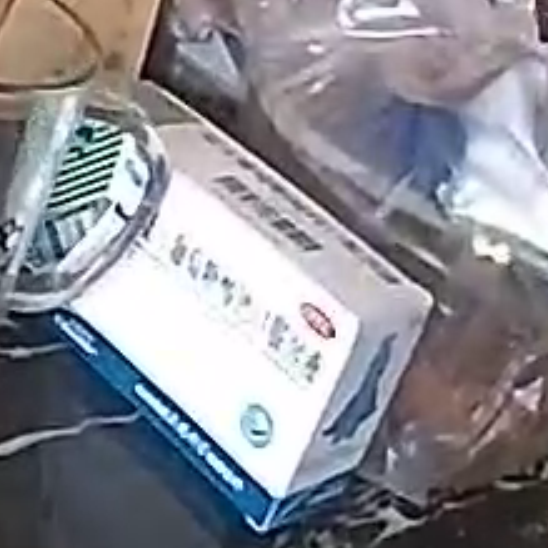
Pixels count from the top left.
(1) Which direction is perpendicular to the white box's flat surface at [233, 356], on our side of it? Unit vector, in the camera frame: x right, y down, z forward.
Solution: x=-0.59, y=0.15, z=-0.79
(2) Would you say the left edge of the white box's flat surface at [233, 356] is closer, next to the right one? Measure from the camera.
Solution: no
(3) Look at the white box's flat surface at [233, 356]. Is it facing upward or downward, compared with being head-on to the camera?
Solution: down
